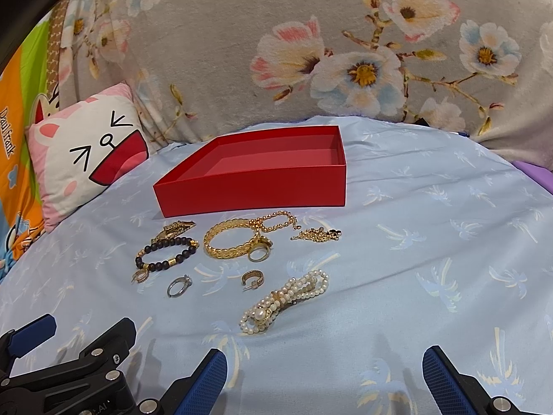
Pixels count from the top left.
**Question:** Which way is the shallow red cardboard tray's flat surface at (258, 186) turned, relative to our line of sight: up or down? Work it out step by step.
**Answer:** Normal (right, down, forward): [-0.15, 0.48, -0.86]
Result: Down.

